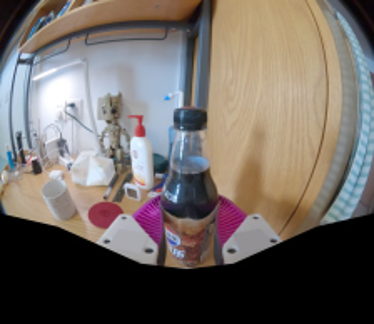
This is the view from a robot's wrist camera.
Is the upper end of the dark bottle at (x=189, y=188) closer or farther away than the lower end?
closer
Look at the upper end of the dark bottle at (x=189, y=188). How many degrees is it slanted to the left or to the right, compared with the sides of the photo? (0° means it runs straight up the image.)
1 deg right
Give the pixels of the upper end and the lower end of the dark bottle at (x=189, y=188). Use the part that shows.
(x=189, y=107) and (x=188, y=266)
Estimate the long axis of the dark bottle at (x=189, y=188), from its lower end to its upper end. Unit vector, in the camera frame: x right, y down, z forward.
x=0.00, y=-0.97, z=-0.26
